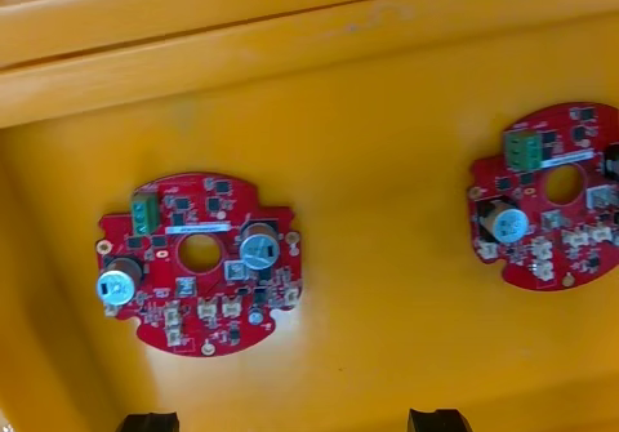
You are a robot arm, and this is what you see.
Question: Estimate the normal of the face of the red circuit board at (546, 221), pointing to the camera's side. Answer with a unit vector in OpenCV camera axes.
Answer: x=0.10, y=0.31, z=-0.95

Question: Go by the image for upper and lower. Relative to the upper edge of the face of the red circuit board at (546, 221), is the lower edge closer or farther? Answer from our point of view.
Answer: farther

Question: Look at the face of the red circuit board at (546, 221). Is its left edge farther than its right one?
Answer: nope

